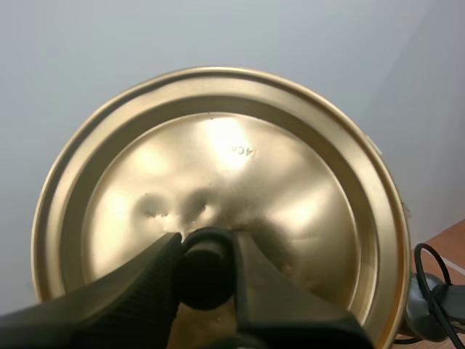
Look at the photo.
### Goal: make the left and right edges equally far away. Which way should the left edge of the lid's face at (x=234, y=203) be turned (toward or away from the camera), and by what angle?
turn it 5 deg toward the camera

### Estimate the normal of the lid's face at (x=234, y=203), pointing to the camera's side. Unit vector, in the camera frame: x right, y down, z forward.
[-0.09, -0.04, -0.99]

